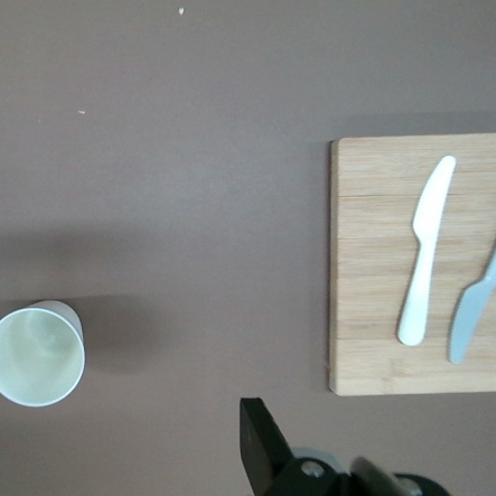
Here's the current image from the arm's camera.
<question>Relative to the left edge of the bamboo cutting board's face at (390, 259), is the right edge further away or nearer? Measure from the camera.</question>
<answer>further away</answer>
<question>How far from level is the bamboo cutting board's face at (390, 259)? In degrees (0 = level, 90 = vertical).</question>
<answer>1°</answer>
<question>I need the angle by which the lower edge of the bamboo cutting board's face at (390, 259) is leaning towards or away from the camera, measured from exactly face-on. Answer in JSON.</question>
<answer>{"direction": "away", "degrees": 7}</answer>
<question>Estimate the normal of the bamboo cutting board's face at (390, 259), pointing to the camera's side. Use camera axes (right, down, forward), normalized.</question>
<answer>[0.24, 0.08, -0.97]</answer>
